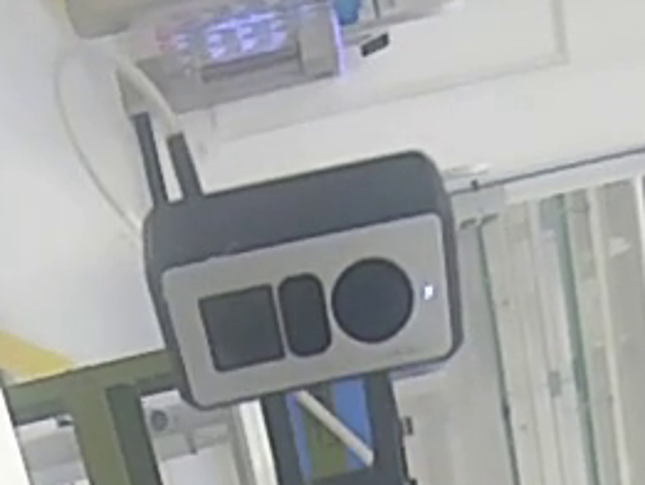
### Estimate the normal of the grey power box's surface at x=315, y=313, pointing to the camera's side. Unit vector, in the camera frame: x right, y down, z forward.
x=0.01, y=0.34, z=-0.94

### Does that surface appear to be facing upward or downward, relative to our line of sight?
down

